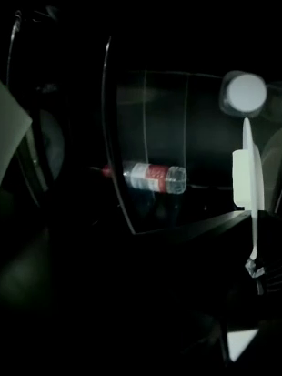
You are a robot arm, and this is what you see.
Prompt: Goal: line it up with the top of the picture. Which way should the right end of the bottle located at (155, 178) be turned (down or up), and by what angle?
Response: Turn it up by 6 deg.

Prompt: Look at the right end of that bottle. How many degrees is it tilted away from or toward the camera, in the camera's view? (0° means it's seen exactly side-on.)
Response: Toward the camera by 25 deg.

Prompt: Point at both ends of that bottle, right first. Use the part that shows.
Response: (186, 181) and (122, 174)

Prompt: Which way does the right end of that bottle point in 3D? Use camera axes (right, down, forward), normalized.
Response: x=0.87, y=0.12, z=-0.48

